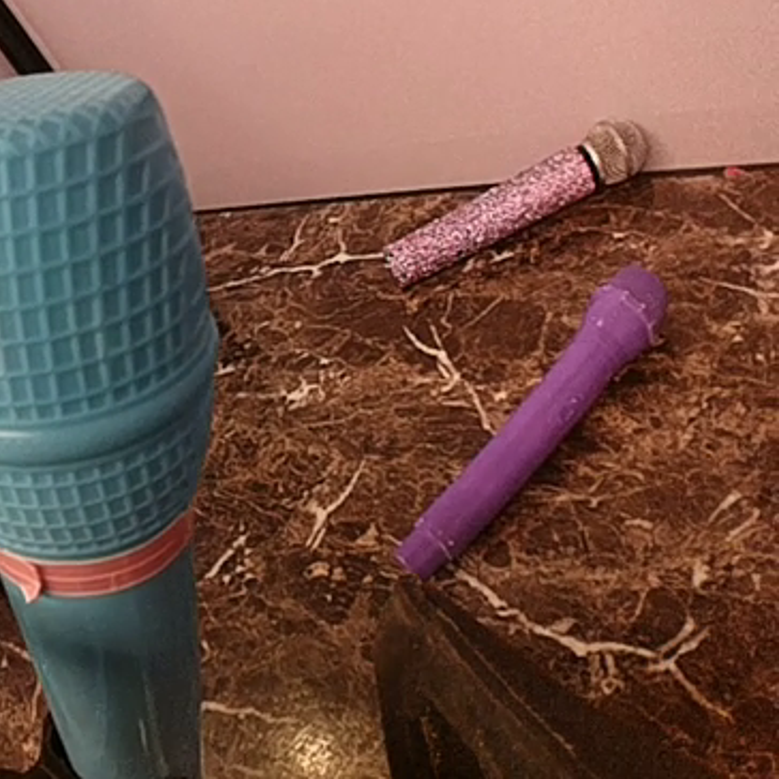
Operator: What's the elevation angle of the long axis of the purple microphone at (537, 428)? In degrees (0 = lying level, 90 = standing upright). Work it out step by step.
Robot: Ends: upper (654, 275); lower (407, 568)
Axis, lower to upper (right, down, forward): (0.69, -0.69, 0.23)
Up: (-0.33, -0.65, -0.69)
Result: 4 degrees
